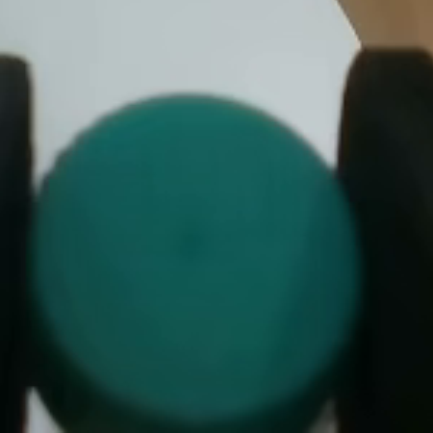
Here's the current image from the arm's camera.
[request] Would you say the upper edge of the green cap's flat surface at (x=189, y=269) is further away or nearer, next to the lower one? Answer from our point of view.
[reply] Further away.
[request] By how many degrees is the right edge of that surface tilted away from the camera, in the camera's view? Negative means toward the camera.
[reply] 9
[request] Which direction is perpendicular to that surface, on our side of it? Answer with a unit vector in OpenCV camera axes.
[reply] (0.15, -0.53, -0.84)
